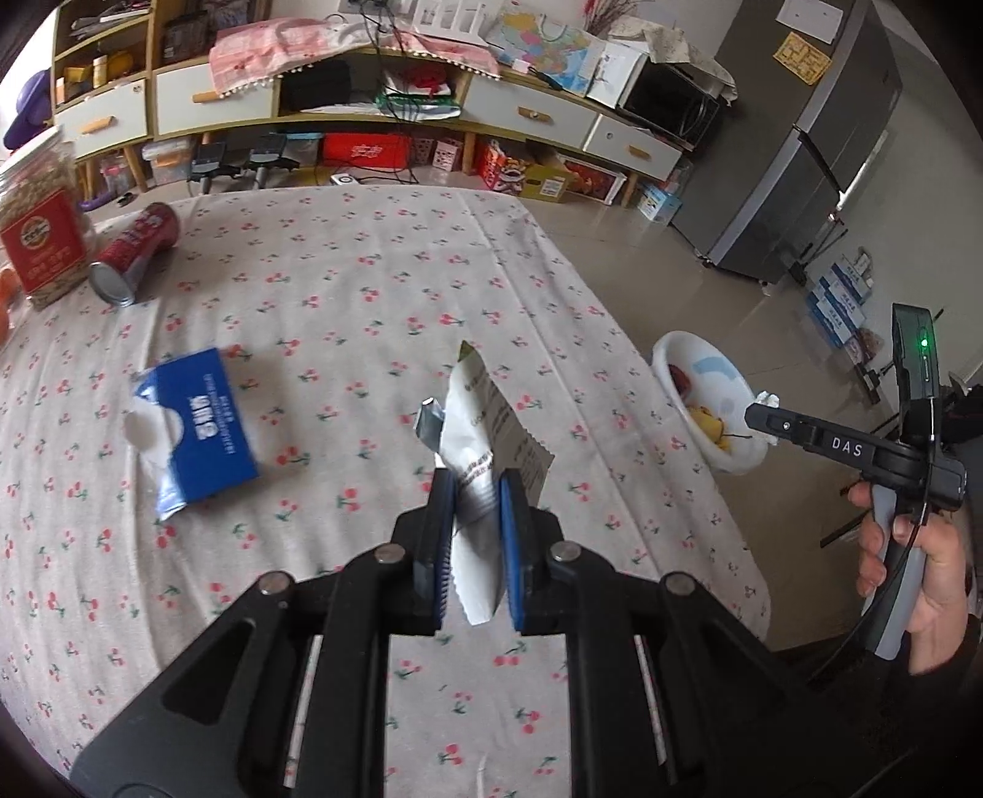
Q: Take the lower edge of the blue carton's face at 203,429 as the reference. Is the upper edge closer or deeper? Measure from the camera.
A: Deeper
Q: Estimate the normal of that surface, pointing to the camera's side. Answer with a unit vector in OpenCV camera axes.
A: (0.41, -0.52, -0.75)
